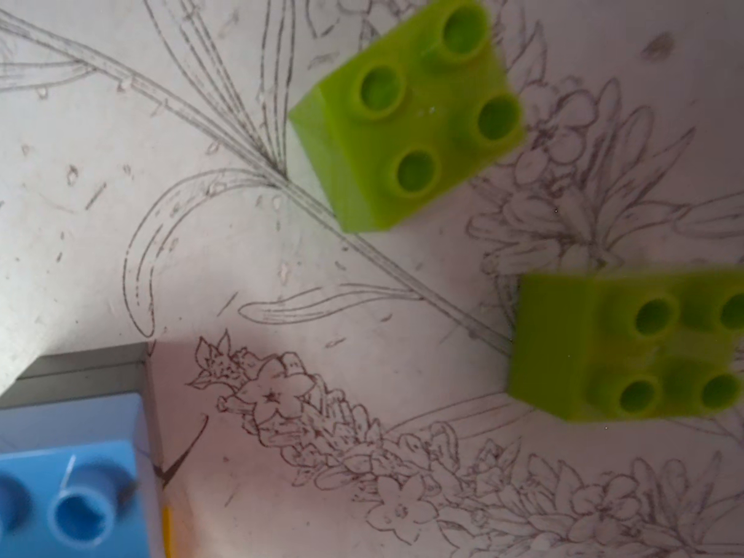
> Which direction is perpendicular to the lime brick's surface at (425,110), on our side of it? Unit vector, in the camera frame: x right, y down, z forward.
(0.39, 0.06, -0.92)
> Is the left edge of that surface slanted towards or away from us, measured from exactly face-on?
towards us
